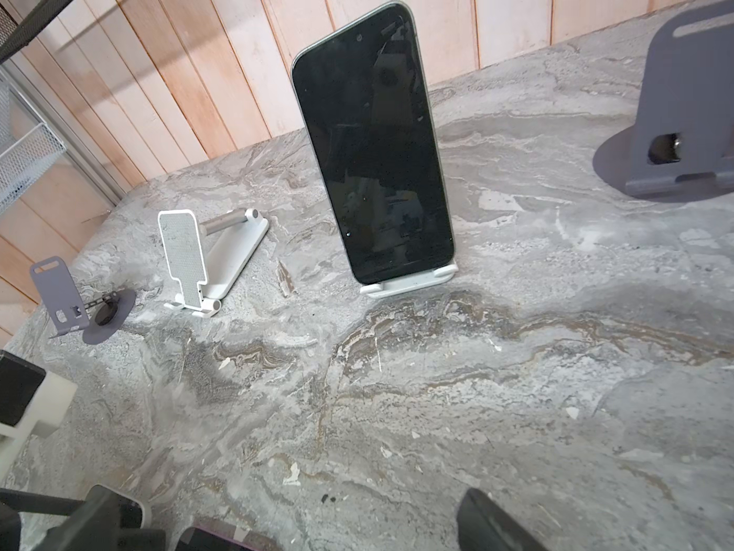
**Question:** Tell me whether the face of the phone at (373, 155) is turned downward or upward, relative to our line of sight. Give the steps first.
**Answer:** Normal (right, down, forward): x=-0.06, y=0.43, z=-0.90
Result: Downward

